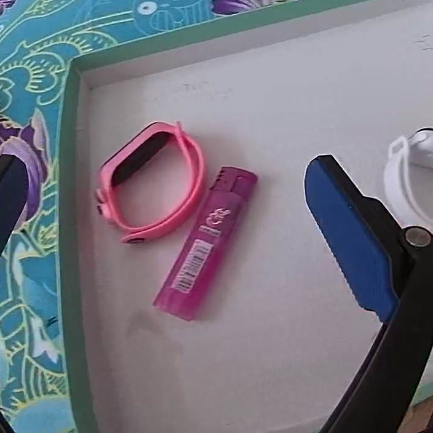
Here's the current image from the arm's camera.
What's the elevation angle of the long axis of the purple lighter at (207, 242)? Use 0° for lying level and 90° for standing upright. 0°
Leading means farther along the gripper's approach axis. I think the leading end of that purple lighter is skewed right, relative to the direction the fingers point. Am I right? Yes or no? yes
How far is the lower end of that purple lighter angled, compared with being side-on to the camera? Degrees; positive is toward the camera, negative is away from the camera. 10
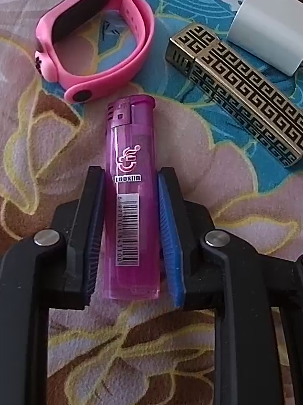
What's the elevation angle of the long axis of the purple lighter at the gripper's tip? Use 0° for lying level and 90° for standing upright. 2°
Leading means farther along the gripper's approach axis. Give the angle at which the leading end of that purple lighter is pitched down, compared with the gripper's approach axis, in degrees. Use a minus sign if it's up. -43
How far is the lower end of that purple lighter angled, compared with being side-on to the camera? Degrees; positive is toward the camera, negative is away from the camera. 14
